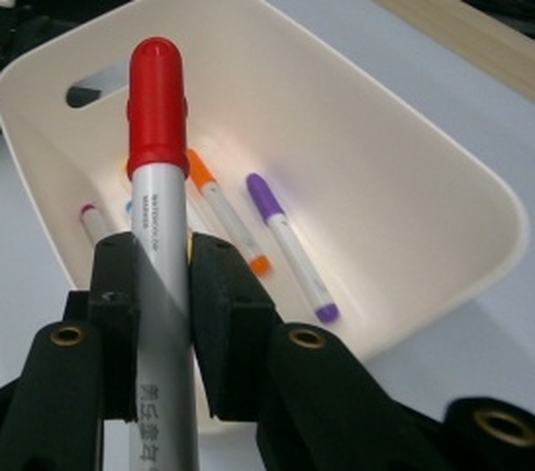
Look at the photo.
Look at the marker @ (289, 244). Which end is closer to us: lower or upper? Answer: lower
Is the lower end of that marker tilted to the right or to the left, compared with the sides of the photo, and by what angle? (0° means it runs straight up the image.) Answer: right by 30°
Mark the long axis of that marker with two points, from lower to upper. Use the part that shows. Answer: (332, 320) and (249, 174)
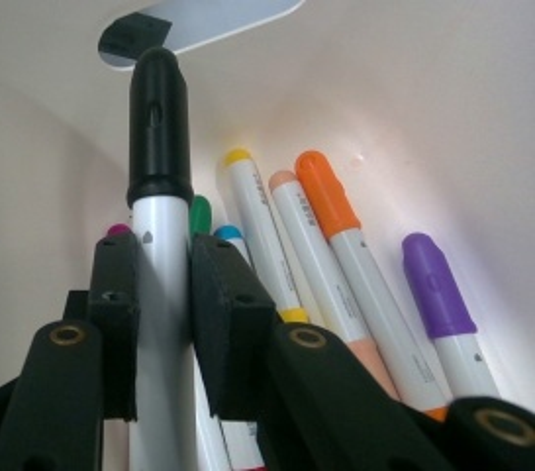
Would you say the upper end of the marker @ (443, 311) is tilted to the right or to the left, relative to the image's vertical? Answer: left
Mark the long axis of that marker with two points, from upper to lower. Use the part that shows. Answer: (414, 234) and (475, 396)
